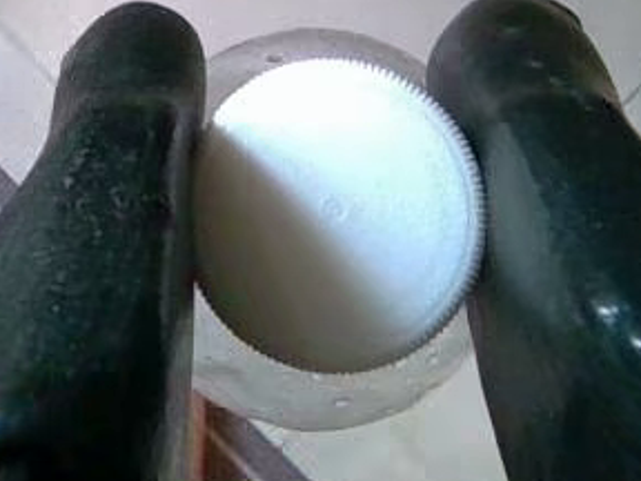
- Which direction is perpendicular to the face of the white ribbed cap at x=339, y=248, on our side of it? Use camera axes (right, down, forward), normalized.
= [-0.08, 0.17, -0.98]
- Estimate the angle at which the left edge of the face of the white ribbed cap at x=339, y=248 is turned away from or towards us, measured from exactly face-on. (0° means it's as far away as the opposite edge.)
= Away by 4°
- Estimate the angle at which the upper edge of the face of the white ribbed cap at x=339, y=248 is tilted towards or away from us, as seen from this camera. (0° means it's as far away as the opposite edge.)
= Towards by 10°
